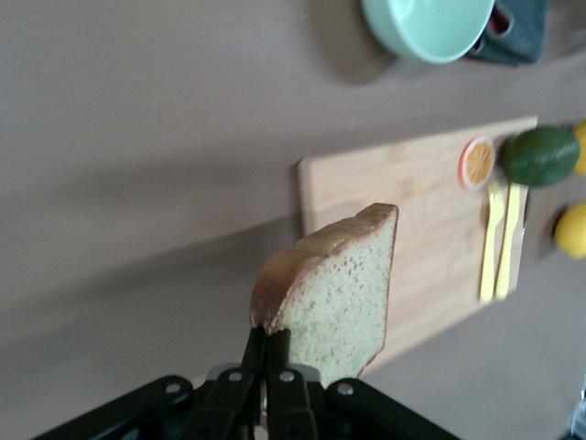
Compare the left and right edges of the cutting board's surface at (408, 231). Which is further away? right
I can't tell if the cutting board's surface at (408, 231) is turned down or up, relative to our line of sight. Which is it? down
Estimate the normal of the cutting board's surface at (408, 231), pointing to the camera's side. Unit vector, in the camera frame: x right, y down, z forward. (0.48, 0.24, -0.84)
